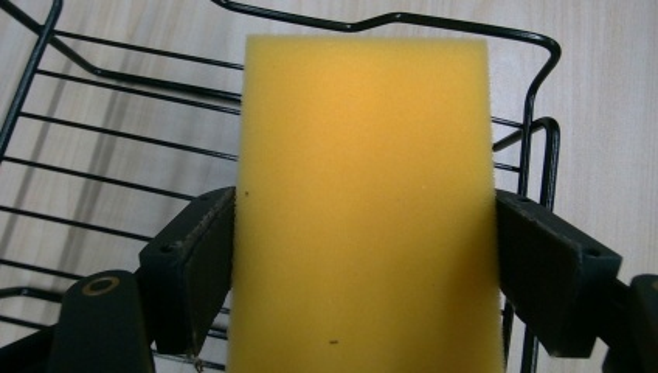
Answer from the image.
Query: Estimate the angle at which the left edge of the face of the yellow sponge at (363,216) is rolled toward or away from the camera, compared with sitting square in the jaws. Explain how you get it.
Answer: Normal (right, down, forward): [0.02, -0.09, -1.00]
Line between the fingertips: [1.00, 0.00, 0.00]
Result: 1 degree toward
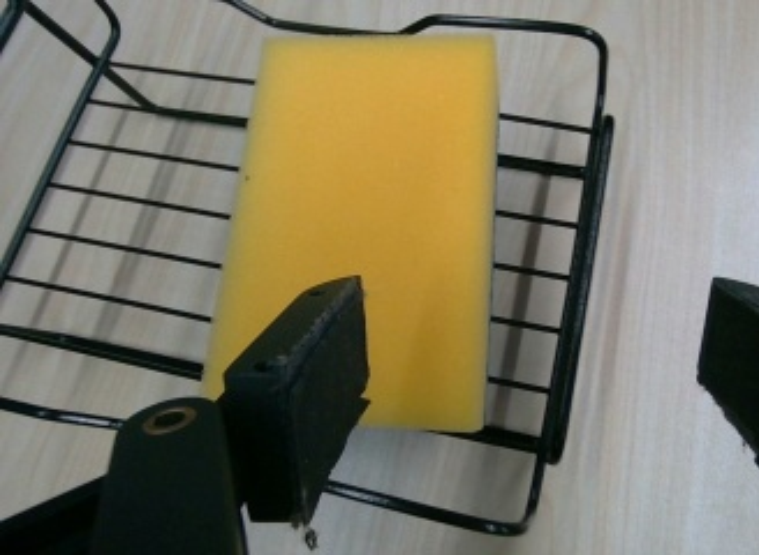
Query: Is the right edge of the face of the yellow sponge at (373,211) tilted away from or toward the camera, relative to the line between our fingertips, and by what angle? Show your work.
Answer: Normal (right, down, forward): [-0.26, -0.22, -0.94]
Line between the fingertips: [0.98, 0.00, -0.22]
Result: 3 degrees toward
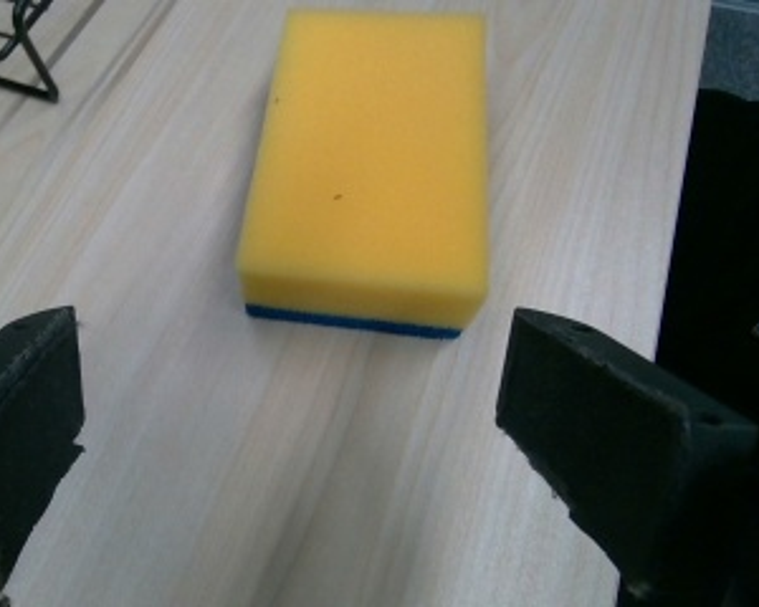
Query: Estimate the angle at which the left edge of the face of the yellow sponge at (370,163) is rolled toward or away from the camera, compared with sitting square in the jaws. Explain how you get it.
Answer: Normal (right, down, forward): [0.13, -0.41, -0.90]
Line between the fingertips: [0.97, 0.00, 0.24]
Result: 5 degrees away
